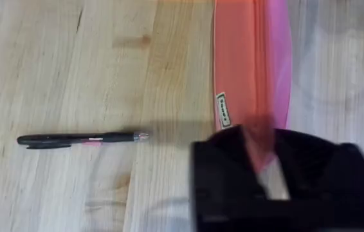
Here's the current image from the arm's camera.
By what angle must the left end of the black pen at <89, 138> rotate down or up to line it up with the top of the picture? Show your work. Ends: left <17, 144>; right <148, 134>
Result: Turn it 4° up.
